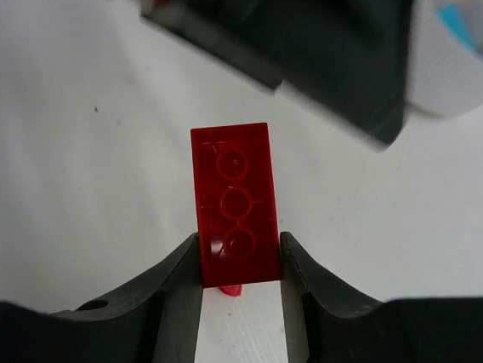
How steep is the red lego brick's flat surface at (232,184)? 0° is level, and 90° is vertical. 18 degrees
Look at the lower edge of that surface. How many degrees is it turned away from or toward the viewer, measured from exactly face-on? 12 degrees toward
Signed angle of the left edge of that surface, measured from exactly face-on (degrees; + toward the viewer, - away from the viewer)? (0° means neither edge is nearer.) -4
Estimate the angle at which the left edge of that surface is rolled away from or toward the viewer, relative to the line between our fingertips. 0 degrees
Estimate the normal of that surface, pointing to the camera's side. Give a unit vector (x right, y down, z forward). [-0.05, -0.22, -0.97]
